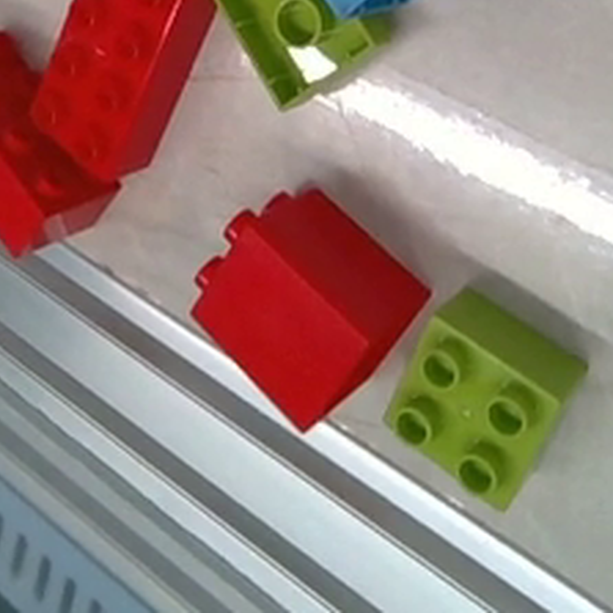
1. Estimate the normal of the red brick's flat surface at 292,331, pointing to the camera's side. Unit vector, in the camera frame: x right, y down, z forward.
x=-0.50, y=0.33, z=-0.80
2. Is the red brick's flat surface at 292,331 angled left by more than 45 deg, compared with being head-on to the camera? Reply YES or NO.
NO
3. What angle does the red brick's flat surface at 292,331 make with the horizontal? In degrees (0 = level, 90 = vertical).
1 deg
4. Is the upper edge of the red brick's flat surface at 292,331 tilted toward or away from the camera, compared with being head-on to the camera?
toward
